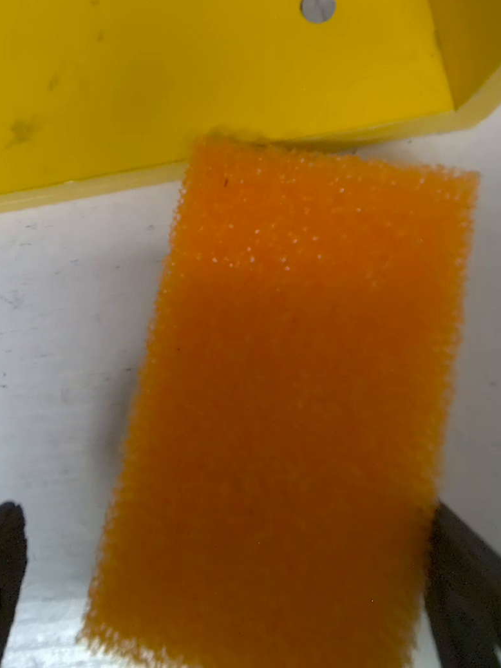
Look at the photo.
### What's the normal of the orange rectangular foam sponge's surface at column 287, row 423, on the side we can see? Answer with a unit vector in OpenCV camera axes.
(0.03, -0.03, -1.00)

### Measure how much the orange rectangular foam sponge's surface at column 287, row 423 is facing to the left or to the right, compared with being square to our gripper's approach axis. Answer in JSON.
{"direction": "left", "degrees": 3}

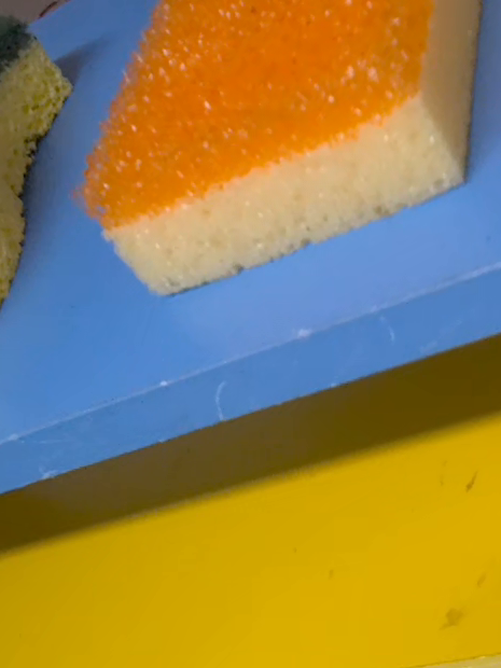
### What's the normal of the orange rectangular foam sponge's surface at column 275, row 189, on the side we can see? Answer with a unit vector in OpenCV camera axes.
(-0.28, 0.67, -0.69)

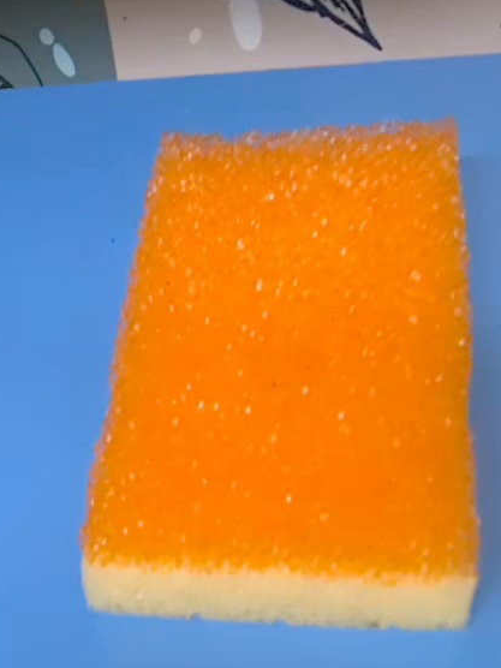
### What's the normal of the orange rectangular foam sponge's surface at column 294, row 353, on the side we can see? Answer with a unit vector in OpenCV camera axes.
(-0.05, -0.76, -0.65)

